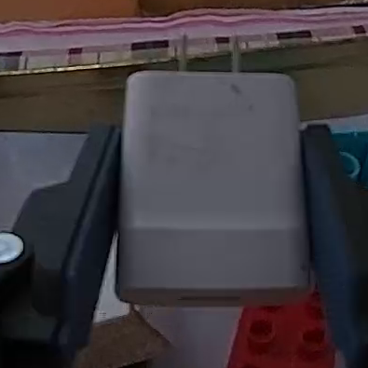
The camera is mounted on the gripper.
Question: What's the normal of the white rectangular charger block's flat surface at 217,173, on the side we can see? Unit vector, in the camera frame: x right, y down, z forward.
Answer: [-0.01, -0.38, -0.93]

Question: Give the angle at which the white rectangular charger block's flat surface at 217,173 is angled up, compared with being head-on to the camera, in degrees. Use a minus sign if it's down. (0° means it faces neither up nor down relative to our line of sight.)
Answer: 23

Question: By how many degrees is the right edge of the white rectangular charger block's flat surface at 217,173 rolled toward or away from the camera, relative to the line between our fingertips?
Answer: away by 1 degree

